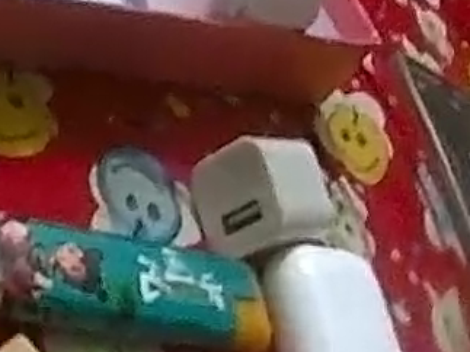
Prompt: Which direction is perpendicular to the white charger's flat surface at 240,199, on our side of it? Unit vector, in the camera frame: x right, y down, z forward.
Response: x=-0.53, y=0.01, z=-0.85

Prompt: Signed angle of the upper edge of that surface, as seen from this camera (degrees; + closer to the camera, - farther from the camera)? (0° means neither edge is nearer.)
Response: 2

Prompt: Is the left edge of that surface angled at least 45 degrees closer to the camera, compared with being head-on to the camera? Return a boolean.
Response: false

